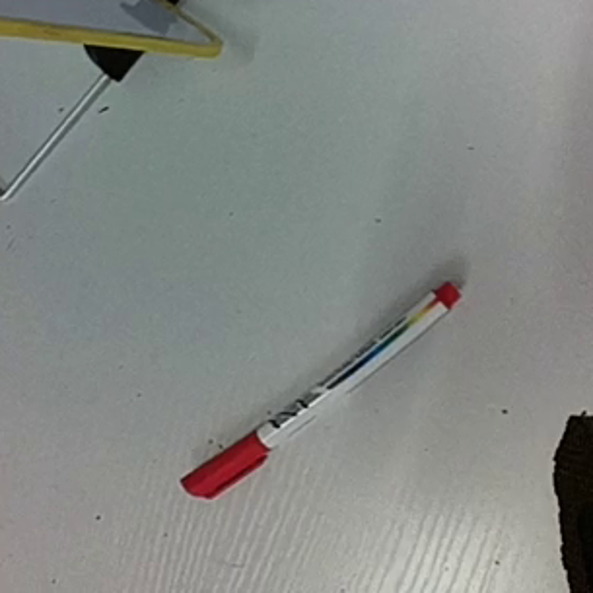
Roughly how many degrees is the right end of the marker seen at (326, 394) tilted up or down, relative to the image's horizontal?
up by 38 deg
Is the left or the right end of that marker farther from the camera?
left
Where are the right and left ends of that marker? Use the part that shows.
(456, 287) and (189, 494)
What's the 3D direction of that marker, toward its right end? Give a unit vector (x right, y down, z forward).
(0.75, -0.63, -0.18)
